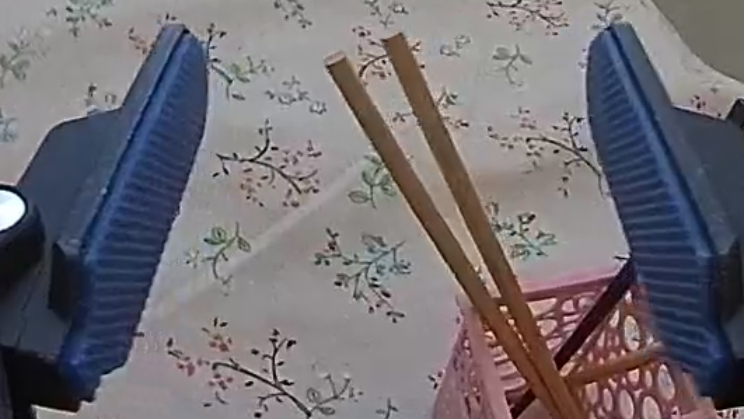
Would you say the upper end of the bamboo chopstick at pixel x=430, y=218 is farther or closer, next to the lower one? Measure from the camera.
Closer
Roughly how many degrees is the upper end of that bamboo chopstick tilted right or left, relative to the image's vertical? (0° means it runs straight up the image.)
32° left
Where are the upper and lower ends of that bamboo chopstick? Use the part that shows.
x=334, y=56 and x=530, y=375
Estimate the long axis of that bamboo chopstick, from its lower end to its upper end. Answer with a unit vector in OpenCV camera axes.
x=-0.47, y=-0.77, z=-0.44
